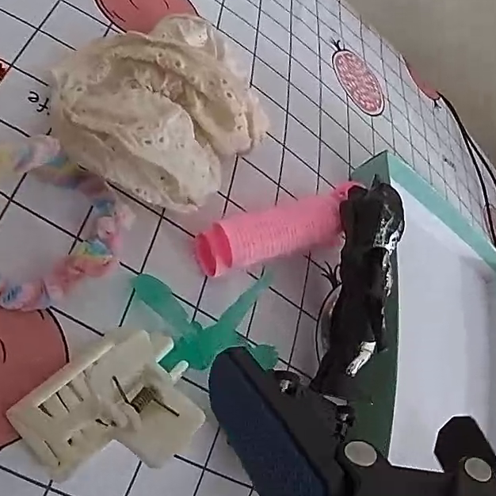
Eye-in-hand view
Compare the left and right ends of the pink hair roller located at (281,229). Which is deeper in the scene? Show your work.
Ends: left (196,258); right (364,198)
Axis, right to left (right, down, forward): (-0.70, 0.24, -0.67)
Result: Right

